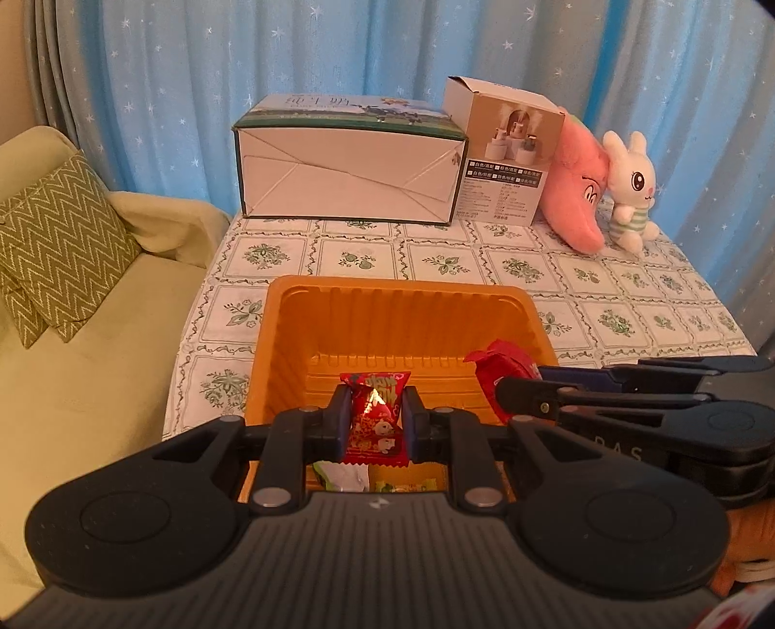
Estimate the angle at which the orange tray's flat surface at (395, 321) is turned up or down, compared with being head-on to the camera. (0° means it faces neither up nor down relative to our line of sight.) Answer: 33° down
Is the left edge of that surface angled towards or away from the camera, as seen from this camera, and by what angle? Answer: 7° towards
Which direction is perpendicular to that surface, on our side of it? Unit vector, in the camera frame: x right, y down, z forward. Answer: [0.09, 0.52, -0.85]
